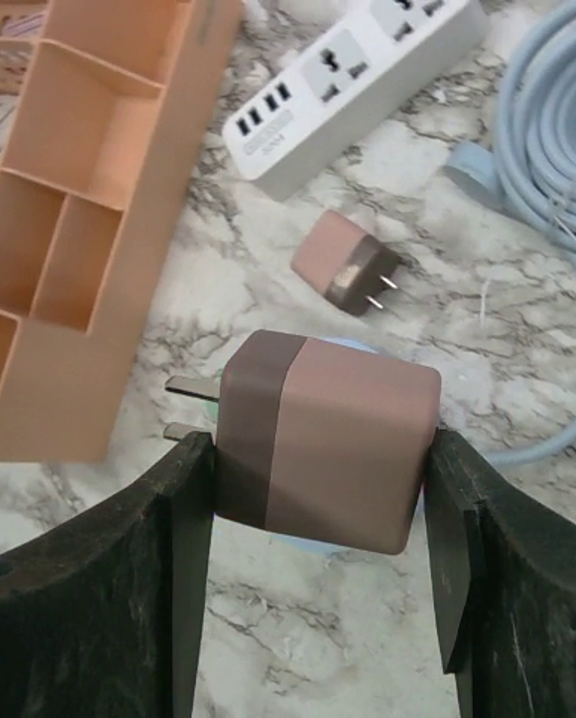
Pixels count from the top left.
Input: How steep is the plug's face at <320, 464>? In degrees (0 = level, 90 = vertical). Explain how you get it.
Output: Normal (right, down, forward): x=-0.21, y=0.32, z=-0.92
Up: x=-0.53, y=-0.15, z=-0.84
Result: 33 deg
